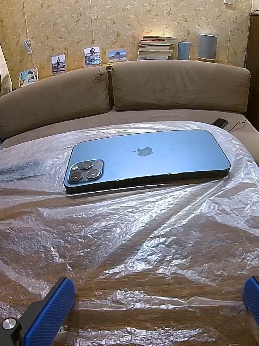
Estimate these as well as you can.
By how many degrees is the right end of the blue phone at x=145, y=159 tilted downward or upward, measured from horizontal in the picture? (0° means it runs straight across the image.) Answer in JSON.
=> {"direction": "up", "degrees": 7}
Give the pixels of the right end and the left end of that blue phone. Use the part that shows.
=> x=229, y=152 and x=62, y=173
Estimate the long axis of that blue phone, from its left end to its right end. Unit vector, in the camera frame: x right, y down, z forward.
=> x=0.99, y=-0.14, z=-0.03
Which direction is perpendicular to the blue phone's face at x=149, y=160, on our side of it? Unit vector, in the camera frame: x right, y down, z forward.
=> x=-0.12, y=-0.75, z=-0.65
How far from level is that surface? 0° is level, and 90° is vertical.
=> 1°
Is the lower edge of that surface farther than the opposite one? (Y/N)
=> N
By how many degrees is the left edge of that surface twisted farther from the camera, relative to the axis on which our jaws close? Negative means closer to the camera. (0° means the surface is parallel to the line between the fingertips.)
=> 0
